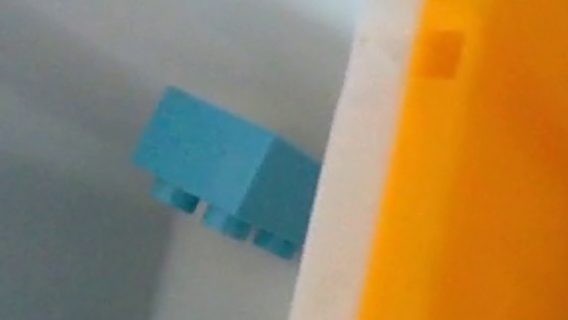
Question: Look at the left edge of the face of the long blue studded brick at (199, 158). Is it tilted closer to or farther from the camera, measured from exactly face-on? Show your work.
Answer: Normal (right, down, forward): (-0.61, -0.24, -0.76)
Result: Farther from the camera

